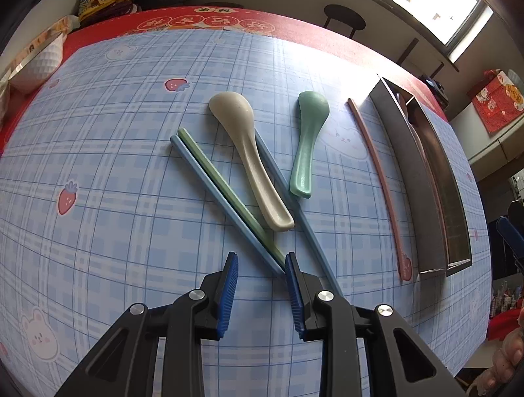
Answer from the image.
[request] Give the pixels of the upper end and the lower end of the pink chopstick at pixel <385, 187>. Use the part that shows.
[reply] <348, 98> and <403, 282>
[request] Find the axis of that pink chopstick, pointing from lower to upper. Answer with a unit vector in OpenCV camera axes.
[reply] x=-0.09, y=-0.93, z=0.36
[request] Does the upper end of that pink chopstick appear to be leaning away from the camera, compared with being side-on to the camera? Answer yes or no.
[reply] yes
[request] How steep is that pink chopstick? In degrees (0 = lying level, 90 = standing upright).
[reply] 0°
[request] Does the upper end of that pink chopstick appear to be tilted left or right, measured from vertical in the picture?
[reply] left
